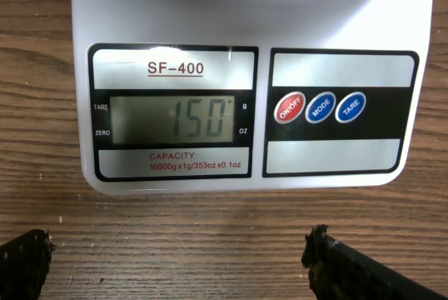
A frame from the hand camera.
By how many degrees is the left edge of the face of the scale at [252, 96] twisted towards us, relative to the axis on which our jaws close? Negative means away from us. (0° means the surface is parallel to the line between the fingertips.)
6
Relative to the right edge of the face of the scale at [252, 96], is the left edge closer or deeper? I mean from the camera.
closer
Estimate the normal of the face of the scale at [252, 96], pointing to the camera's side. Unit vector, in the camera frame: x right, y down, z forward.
x=0.25, y=0.20, z=-0.95
